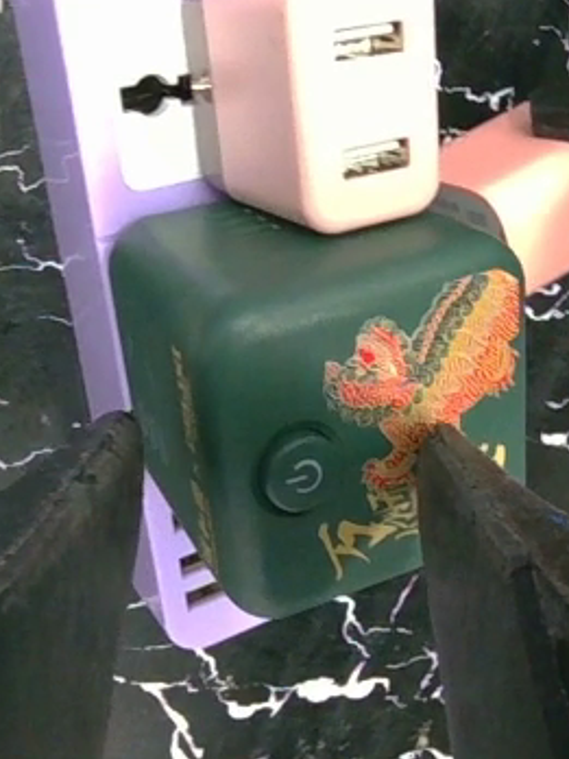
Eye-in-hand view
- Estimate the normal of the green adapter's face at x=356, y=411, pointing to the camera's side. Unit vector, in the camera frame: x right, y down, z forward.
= (0.37, 0.34, -0.87)
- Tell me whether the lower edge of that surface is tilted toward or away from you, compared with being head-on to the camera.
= away from me
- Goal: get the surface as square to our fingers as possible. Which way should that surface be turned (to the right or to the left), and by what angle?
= turn it to the left by 25 degrees
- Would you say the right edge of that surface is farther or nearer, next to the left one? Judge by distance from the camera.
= farther
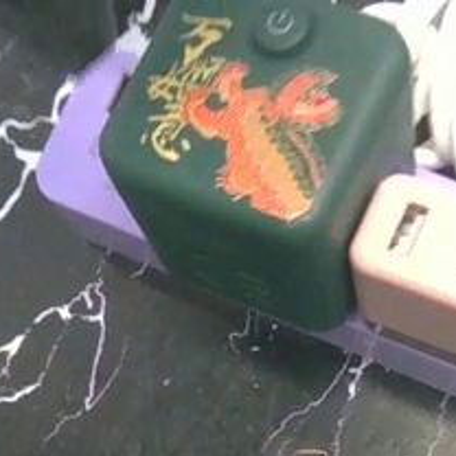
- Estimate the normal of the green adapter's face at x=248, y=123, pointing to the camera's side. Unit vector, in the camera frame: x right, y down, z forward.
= (-0.20, -0.43, -0.88)
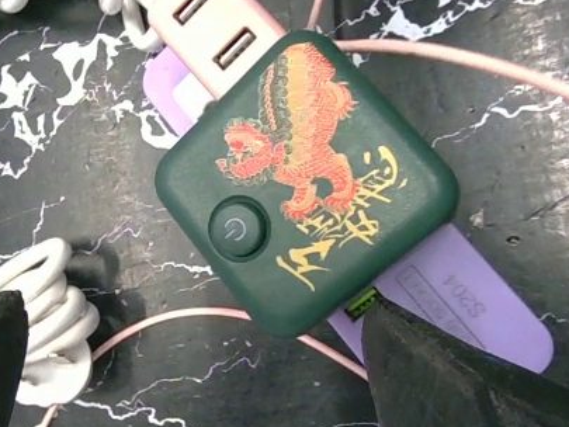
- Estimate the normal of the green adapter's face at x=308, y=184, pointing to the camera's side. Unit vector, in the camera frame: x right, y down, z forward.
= (-0.27, -0.01, -0.96)
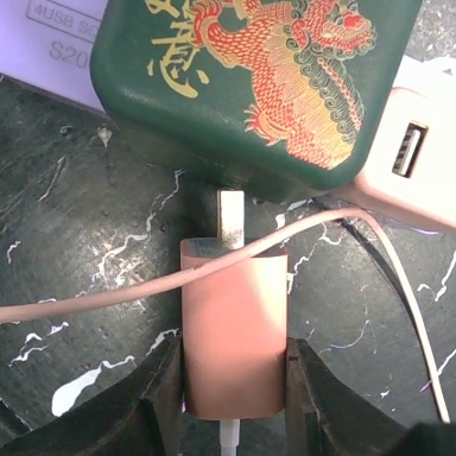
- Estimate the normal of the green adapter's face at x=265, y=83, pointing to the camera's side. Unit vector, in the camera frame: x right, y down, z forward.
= (0.08, 0.01, -1.00)
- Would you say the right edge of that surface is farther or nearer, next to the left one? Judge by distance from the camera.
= farther
